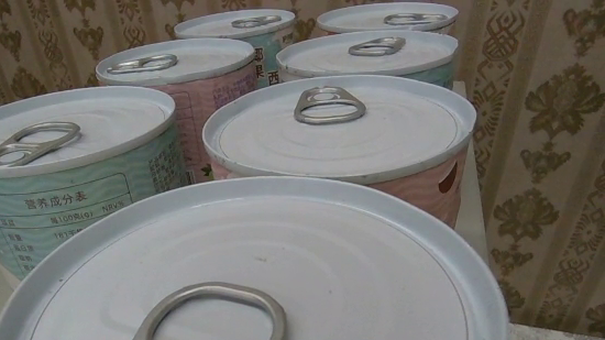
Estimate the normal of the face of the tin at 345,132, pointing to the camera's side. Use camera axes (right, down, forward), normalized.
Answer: x=-0.06, y=-0.90, z=-0.43
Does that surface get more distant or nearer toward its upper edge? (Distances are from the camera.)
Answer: More distant.
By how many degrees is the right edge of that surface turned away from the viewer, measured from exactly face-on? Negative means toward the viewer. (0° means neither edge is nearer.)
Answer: -3
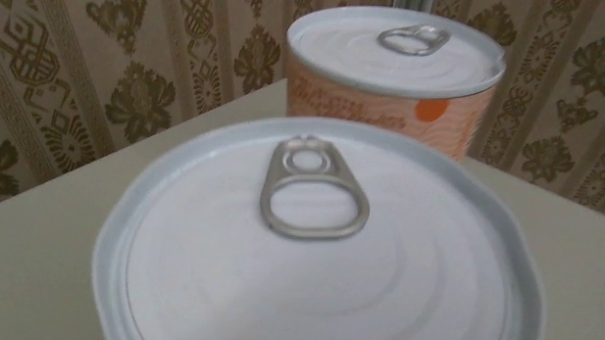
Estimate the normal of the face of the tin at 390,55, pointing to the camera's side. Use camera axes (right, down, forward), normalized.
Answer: x=0.08, y=-0.80, z=-0.59
